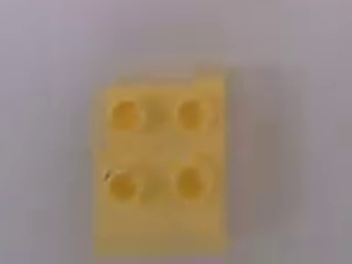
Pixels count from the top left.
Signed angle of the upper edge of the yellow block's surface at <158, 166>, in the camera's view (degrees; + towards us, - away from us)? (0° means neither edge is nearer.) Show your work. Normal (right, down, forward): x=-0.08, y=0.18, z=-0.98
Result: 13
